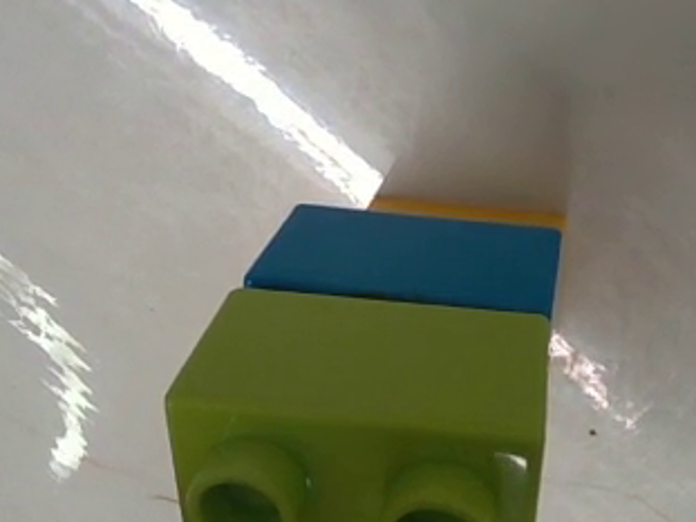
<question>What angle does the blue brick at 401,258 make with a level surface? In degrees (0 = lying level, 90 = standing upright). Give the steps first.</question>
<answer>Ends: right 557,275; left 247,242
Axis, left to right (right, down, forward): (0.98, 0.10, -0.16)
Up: (-0.26, 0.46, -0.85)
Result: 4°</answer>
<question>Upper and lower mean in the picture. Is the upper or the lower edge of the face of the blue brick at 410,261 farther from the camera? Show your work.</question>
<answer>Normal (right, down, forward): (0.02, -0.89, -0.45)
Result: upper</answer>
